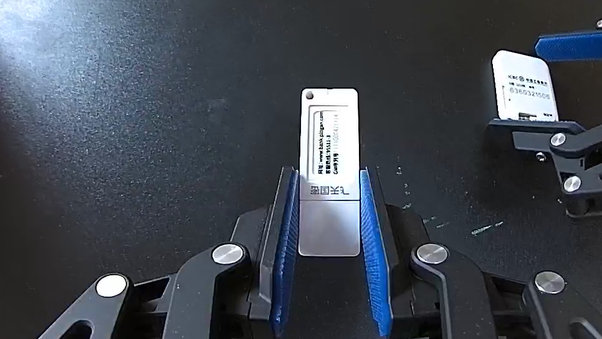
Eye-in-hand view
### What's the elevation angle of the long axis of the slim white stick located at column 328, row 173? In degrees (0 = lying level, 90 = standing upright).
3 degrees.

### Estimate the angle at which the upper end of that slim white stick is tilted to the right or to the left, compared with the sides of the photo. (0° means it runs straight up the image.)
1 degree right.

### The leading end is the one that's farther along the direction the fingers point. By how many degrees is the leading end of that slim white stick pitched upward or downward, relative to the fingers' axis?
48 degrees up.

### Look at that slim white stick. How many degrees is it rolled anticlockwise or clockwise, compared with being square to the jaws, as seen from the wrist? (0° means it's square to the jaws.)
1 degree clockwise.

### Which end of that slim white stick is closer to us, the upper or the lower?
Lower.

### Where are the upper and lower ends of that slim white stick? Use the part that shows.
column 329, row 88 and column 327, row 257

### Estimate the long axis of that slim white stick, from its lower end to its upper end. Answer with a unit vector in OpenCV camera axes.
x=0.04, y=-0.97, z=0.25

